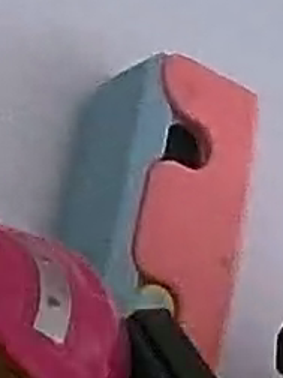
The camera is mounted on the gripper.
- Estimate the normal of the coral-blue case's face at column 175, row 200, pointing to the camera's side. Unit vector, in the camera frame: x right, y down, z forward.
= [0.52, -0.25, -0.82]
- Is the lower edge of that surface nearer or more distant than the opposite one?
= Nearer.
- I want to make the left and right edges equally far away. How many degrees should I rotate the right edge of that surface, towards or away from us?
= Turn it towards us by 34°.
